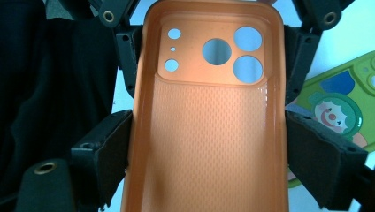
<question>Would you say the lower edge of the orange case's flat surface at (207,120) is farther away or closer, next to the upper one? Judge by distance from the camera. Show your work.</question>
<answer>Normal (right, down, forward): (-0.02, -0.23, -0.97)
Result: closer</answer>
